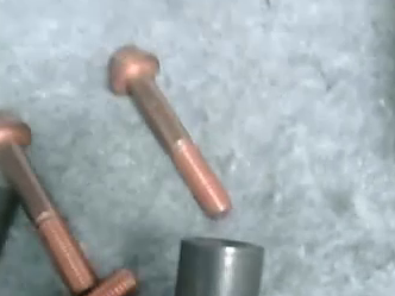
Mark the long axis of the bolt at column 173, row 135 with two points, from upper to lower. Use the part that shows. column 119, row 48 and column 222, row 215
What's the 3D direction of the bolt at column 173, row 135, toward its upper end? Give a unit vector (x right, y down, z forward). [-0.48, -0.75, 0.45]
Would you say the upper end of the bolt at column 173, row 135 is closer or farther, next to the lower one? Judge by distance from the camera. farther
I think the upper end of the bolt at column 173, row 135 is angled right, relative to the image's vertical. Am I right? no
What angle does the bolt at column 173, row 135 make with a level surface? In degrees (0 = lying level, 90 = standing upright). 5°
